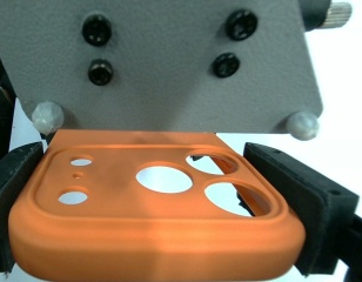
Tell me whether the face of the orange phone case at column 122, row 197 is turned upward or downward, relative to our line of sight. upward
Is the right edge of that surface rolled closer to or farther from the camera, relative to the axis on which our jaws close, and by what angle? closer to the camera by 1°
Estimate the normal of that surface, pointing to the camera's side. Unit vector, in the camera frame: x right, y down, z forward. [0.10, -0.88, -0.46]
